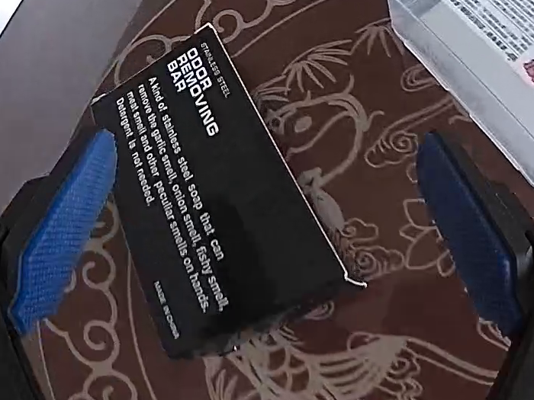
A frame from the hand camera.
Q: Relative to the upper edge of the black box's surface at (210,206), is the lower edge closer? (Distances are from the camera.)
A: yes
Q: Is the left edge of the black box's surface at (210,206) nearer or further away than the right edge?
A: further away
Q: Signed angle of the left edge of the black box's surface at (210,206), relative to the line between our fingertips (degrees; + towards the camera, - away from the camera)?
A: -21
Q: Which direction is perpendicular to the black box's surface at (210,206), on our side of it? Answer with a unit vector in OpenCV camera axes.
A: (-0.34, -0.22, -0.92)
